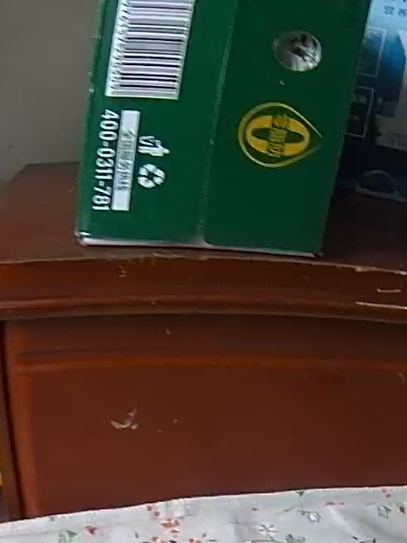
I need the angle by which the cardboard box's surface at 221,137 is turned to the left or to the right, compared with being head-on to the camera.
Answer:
5° to the right
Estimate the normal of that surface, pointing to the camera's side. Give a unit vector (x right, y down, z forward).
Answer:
[0.06, 0.29, -0.96]
